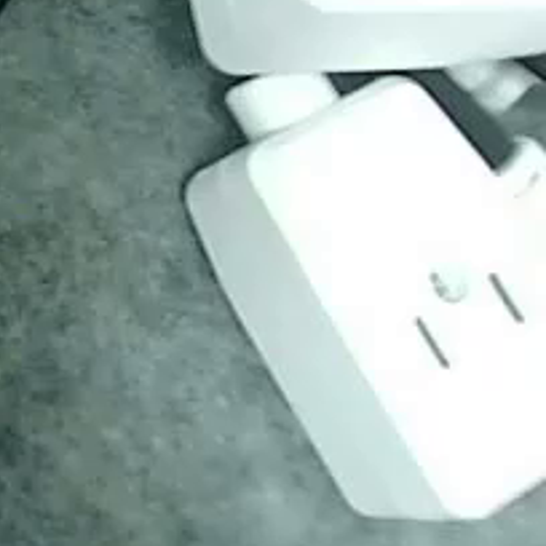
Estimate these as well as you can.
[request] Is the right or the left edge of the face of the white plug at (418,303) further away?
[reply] Right
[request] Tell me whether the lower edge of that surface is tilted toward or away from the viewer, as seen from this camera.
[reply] Toward
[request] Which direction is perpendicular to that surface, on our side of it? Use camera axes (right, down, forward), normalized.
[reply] x=0.43, y=-0.16, z=-0.89
